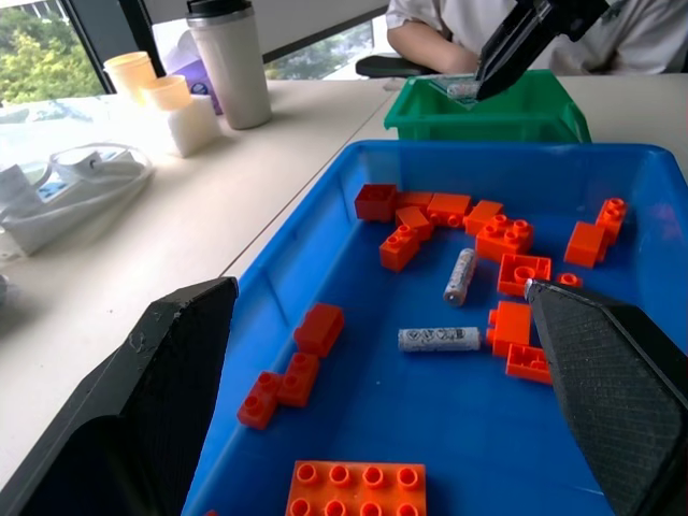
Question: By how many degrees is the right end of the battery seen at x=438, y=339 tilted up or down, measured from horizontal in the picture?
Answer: Up by 1°.

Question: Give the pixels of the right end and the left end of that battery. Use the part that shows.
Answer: x=480, y=339 and x=398, y=340

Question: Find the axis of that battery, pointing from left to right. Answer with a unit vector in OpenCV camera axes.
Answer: x=0.96, y=-0.06, z=-0.26

